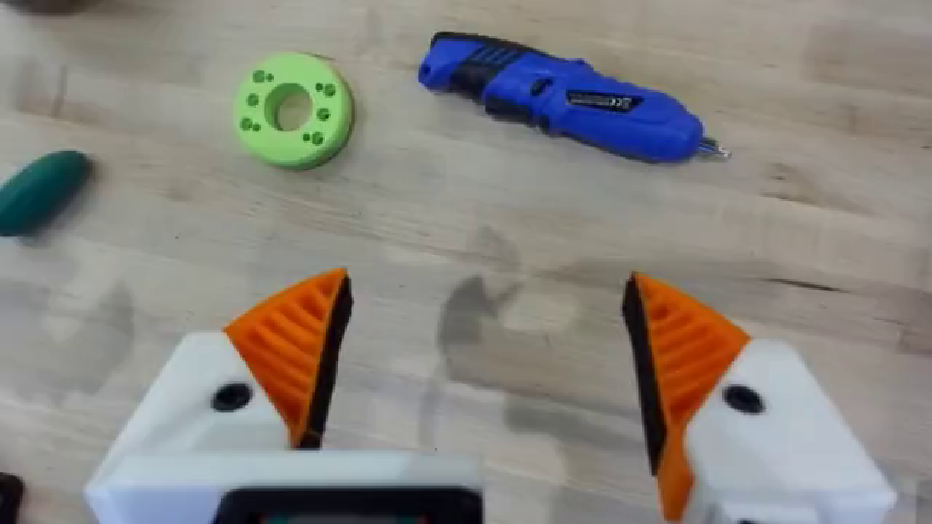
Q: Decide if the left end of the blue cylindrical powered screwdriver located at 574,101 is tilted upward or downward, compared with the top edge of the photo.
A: up
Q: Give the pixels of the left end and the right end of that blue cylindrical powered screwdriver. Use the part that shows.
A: 425,49 and 729,156
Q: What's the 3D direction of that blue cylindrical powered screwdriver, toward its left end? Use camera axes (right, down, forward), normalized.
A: (-0.91, -0.38, 0.16)
